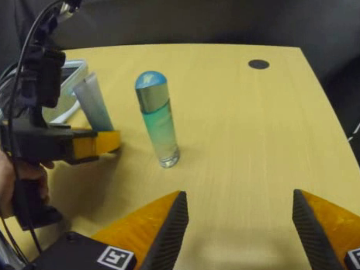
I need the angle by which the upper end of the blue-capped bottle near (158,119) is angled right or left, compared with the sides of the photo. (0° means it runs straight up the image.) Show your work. Ends: upper (148,71); lower (171,166)
Result: Left by 14 deg.
